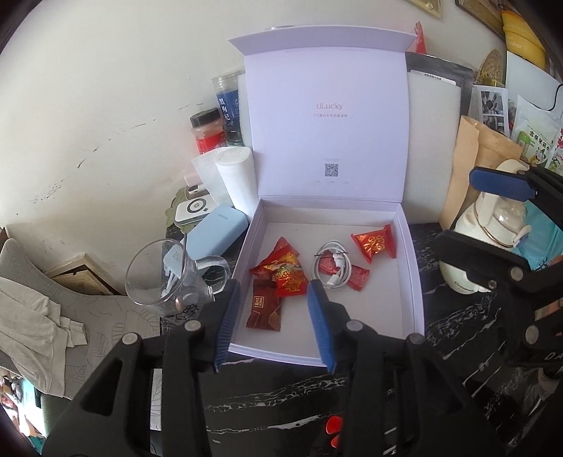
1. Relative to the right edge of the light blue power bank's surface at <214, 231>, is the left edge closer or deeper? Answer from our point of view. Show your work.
Normal (right, down, forward): [-0.12, -0.65, -0.75]
Result: deeper
